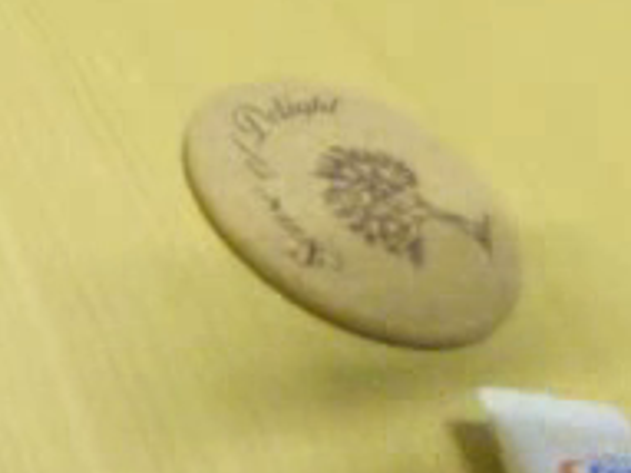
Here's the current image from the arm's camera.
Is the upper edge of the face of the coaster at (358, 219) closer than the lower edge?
nope
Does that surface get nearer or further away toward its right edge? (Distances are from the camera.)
further away
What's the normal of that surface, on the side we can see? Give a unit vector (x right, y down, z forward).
(0.41, -0.66, -0.62)
